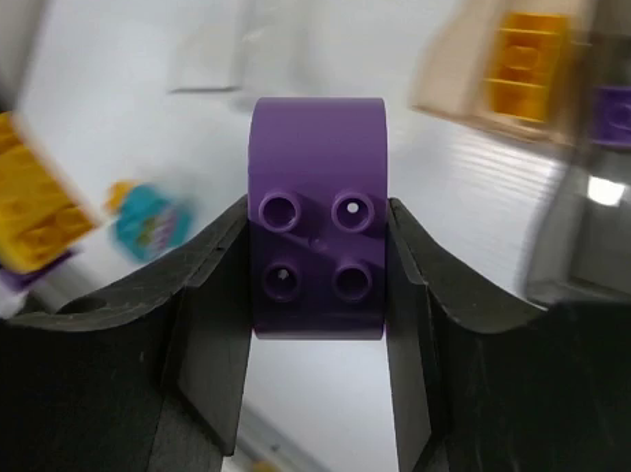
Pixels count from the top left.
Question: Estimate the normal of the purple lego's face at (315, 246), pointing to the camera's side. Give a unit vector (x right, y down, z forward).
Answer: [-0.09, 0.25, -0.96]

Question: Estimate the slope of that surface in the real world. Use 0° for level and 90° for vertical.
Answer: 35°

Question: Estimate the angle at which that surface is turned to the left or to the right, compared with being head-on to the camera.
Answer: left by 6°

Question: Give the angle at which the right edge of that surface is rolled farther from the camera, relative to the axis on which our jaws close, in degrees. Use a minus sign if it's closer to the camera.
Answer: -2

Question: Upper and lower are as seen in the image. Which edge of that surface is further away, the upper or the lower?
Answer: lower

